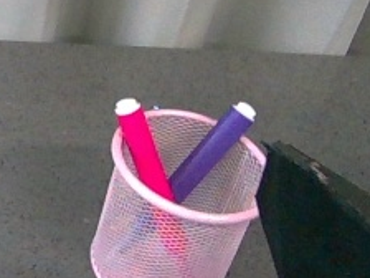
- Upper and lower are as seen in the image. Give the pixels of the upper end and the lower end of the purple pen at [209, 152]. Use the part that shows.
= [250, 107] and [169, 195]
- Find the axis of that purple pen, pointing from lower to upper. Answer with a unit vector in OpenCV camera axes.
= [0.51, -0.62, -0.60]
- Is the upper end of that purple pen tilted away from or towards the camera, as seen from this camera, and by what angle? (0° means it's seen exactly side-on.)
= 37 degrees towards
